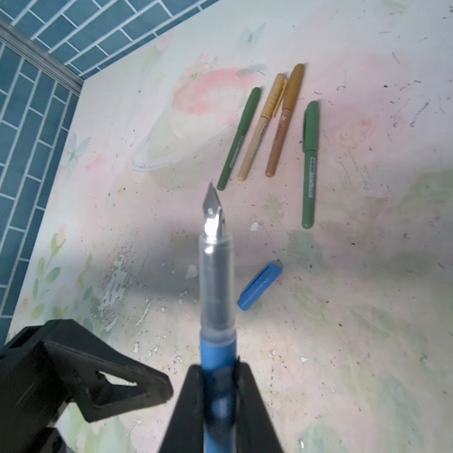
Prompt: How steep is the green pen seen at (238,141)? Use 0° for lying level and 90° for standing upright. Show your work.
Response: Ends: lower (219,190); upper (258,87)
Axis, upper to lower (right, down, forward): (-0.36, 0.93, -0.07)
Up: (-0.52, -0.28, -0.81)
Result: 1°

